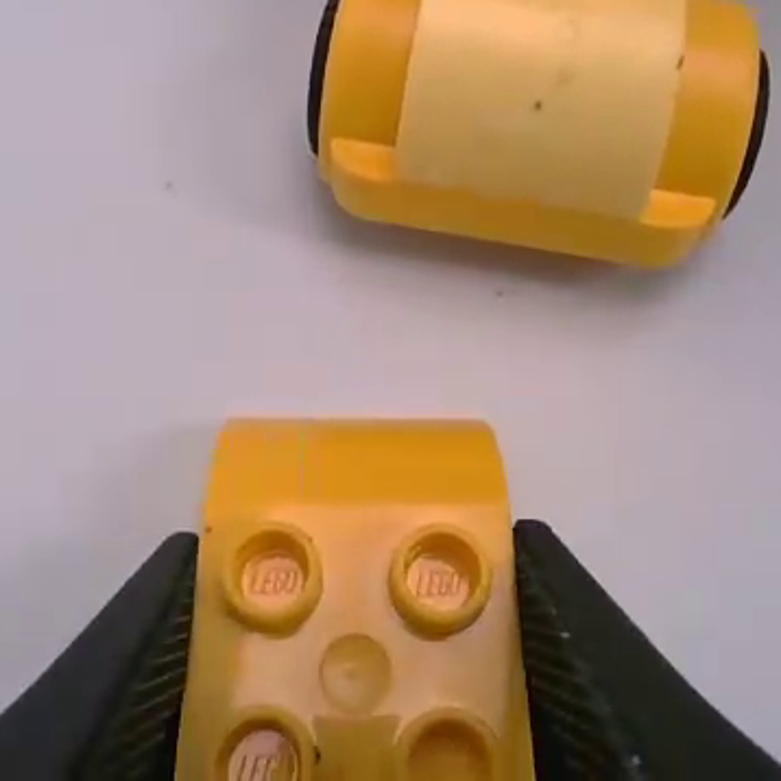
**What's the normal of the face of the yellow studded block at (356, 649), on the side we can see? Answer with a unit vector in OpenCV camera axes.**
x=0.04, y=-0.41, z=-0.91

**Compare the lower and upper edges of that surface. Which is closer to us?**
The lower edge.

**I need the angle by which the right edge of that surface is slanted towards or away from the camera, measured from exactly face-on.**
0°.

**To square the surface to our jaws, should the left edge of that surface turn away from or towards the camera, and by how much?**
Turn it away from the camera by 1°.

